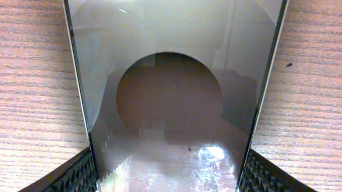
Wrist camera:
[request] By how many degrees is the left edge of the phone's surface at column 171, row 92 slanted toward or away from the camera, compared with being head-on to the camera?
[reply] 0 degrees
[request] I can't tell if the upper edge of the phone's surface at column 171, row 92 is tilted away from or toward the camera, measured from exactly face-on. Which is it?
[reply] toward the camera
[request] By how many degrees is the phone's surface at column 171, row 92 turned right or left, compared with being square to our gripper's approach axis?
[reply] 0 degrees
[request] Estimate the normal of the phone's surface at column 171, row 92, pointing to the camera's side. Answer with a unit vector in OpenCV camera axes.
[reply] [0.00, 0.32, -0.95]
